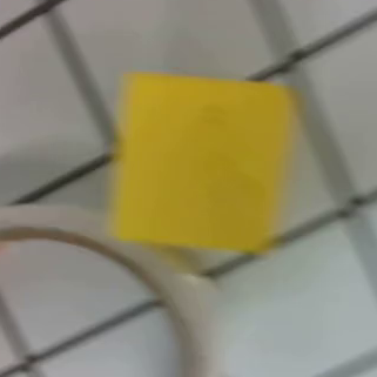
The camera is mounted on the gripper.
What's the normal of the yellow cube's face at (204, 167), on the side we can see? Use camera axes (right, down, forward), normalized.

[-0.18, 0.02, -0.98]

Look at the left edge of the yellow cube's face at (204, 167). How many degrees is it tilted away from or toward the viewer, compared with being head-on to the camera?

Away from the viewer by 9 deg

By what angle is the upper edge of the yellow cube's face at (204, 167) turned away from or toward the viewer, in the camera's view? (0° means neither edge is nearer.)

0 deg

